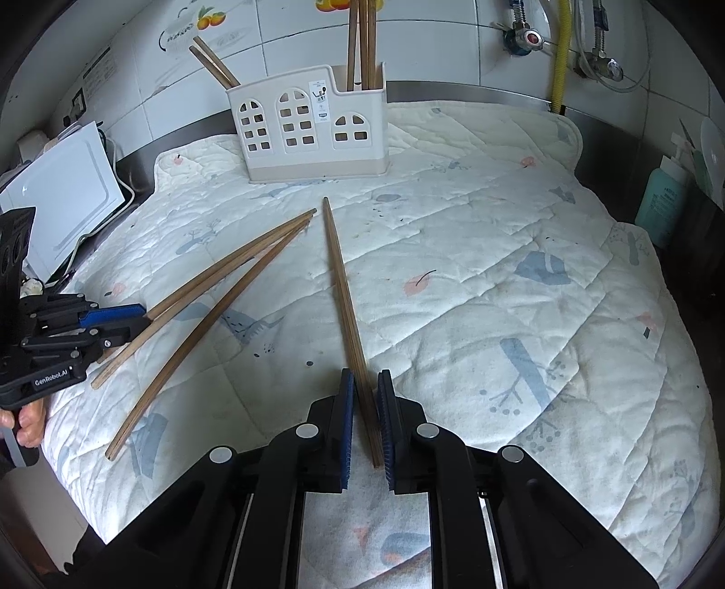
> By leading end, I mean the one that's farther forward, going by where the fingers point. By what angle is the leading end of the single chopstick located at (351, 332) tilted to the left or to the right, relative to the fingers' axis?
13° left
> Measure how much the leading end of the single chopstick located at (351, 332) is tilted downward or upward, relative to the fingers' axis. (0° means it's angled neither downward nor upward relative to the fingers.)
31° up
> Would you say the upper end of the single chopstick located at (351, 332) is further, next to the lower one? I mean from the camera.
Yes
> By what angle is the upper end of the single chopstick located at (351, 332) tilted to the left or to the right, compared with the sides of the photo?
12° left
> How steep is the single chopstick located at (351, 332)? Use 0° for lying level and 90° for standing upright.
1°
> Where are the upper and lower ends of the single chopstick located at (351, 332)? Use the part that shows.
(323, 197) and (381, 466)
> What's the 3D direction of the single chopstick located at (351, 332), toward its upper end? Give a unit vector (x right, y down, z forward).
[-0.19, -0.67, 0.72]
